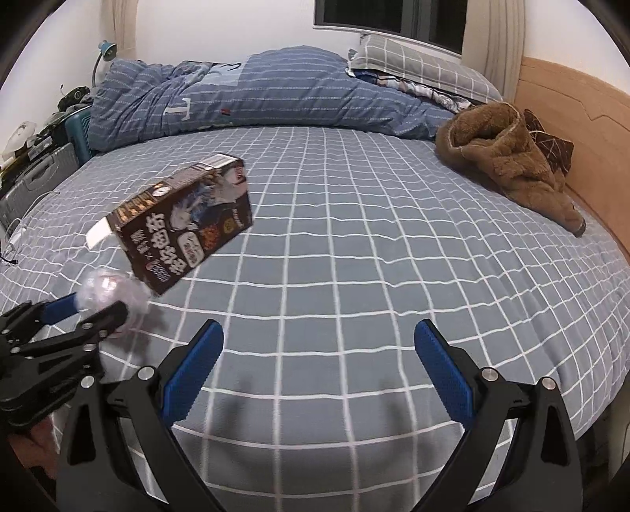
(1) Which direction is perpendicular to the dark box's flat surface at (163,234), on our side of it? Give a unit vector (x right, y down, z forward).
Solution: [0.81, 0.37, -0.45]
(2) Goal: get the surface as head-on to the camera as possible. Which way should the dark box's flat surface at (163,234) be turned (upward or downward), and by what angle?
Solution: Turn it upward by 20°.
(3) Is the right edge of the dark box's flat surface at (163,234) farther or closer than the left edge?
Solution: Farther.
